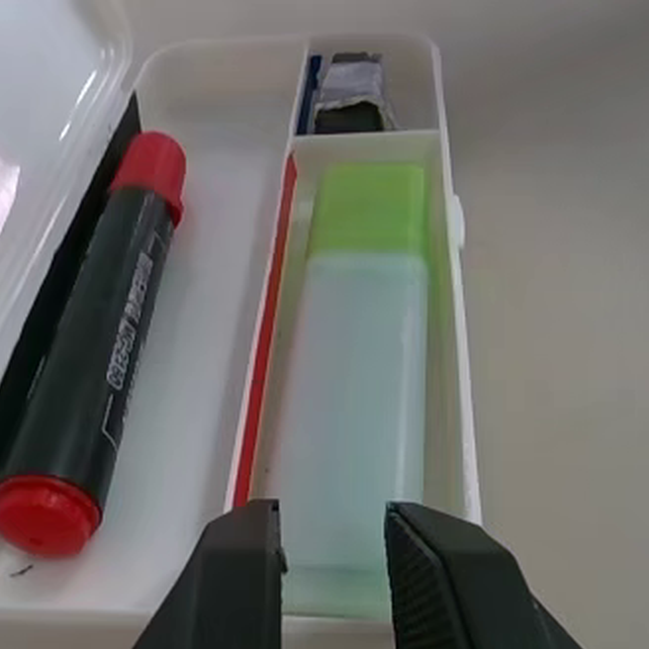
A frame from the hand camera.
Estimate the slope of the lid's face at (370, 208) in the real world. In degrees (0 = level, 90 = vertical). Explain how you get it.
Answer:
Normal (right, down, forward): (-0.02, -0.76, -0.65)
Up: (-0.04, -0.76, -0.64)
Result: 1 degree
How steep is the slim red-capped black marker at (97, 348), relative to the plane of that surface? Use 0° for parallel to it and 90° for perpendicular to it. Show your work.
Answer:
Ends: upper (168, 136); lower (29, 552)
Axis, lower to upper (right, down, forward): (0.03, -0.64, 0.77)
Other normal: (-0.02, -0.76, -0.65)
Result: 1 degree
